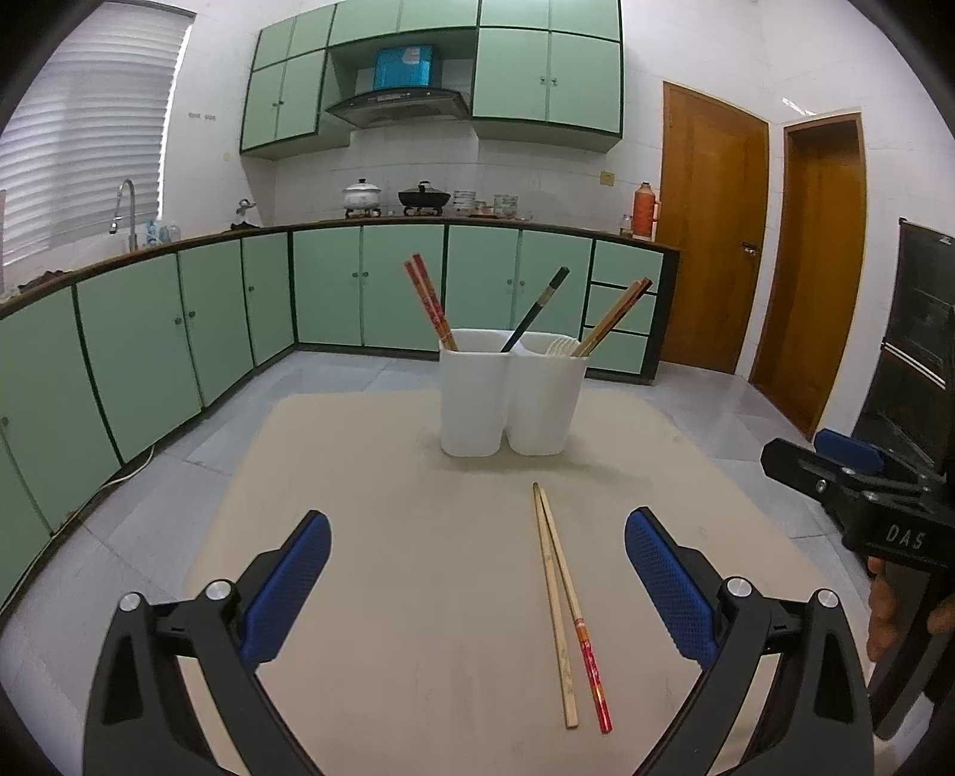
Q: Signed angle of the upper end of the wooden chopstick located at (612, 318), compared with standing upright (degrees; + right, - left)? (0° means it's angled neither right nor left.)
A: 31
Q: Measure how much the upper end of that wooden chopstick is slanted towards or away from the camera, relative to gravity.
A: away from the camera by 4 deg
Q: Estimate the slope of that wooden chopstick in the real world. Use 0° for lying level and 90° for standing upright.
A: 59 deg
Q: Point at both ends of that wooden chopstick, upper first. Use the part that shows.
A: (647, 277) and (576, 358)
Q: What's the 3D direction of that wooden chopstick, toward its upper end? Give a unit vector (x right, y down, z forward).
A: (0.55, -0.69, -0.48)
